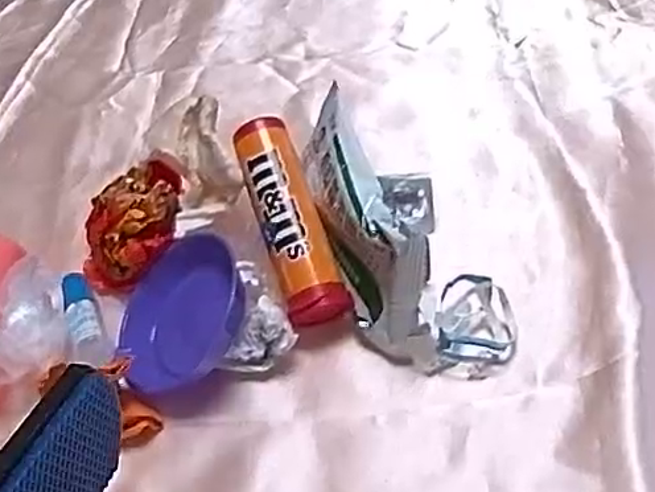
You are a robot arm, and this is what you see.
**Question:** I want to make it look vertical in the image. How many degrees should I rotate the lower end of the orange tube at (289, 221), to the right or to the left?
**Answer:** Turn it to the left by 20 deg.

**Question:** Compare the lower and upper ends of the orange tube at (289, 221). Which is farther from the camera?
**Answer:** The upper end.

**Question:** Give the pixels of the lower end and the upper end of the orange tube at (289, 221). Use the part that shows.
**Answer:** (326, 322) and (253, 120)

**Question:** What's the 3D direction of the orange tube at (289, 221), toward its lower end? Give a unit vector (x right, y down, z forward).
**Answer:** x=0.33, y=0.87, z=-0.35

